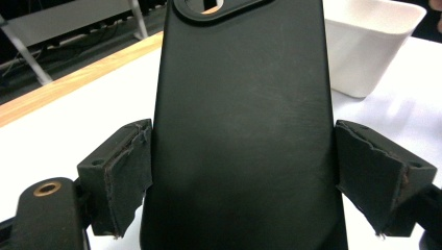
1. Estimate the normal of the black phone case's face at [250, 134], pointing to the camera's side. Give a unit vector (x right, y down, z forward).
[0.03, -0.22, -0.98]
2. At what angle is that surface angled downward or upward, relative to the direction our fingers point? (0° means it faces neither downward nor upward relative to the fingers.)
30 degrees up
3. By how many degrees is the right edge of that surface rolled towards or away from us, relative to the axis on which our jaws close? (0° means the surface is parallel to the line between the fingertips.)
2 degrees away
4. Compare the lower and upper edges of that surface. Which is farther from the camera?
Upper
